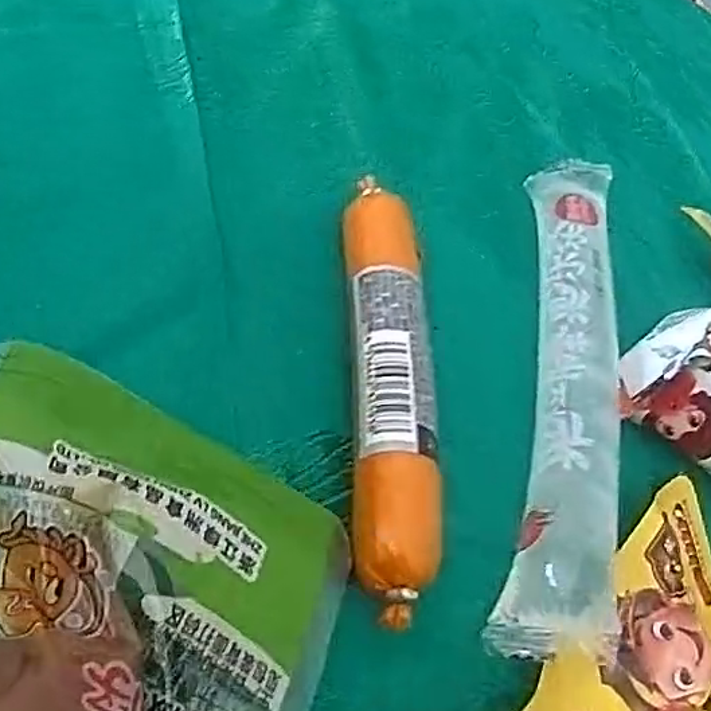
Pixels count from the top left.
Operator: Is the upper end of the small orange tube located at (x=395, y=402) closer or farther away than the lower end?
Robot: farther away
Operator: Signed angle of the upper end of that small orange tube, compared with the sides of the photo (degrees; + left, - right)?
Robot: 3
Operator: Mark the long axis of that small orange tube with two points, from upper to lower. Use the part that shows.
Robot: (x=369, y=178) and (x=396, y=629)
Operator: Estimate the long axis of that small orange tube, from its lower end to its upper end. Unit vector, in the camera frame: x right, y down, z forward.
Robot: x=-0.03, y=-0.82, z=0.57
